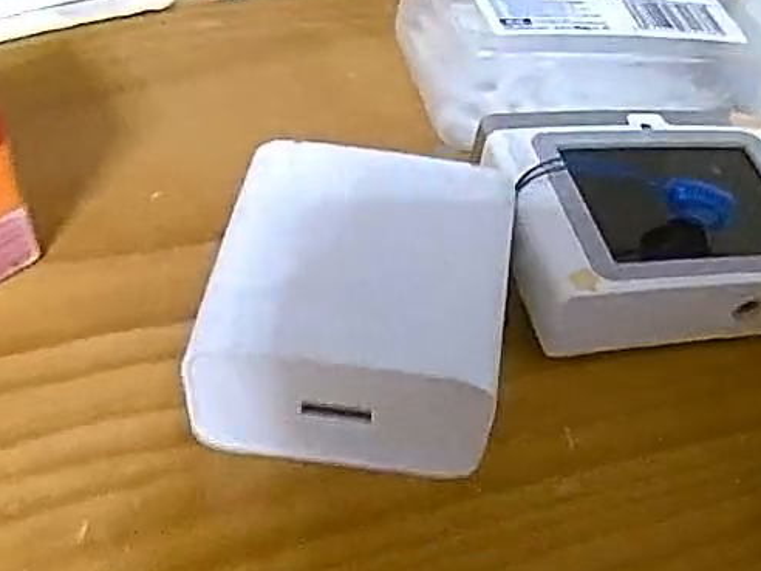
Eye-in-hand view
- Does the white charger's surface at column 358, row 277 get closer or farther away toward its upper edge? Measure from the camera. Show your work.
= Normal (right, down, forward): x=0.04, y=-0.65, z=-0.76
Result: farther away
